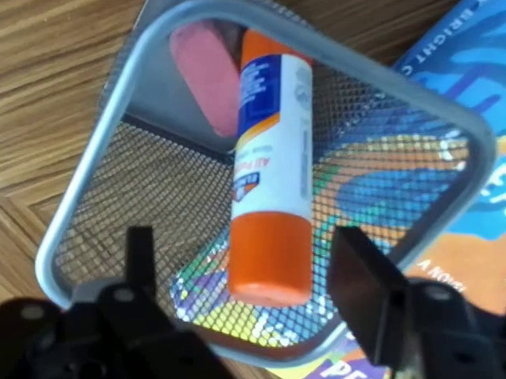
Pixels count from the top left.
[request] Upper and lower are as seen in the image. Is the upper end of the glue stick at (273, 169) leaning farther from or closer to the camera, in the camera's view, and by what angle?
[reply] 26 deg farther from the camera
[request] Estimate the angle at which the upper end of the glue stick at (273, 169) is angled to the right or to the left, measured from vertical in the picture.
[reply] 2 deg to the right
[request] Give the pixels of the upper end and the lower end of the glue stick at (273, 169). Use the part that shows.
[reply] (277, 28) and (268, 306)
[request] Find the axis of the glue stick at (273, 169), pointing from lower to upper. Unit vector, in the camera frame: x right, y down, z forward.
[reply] [0.04, -0.92, 0.38]
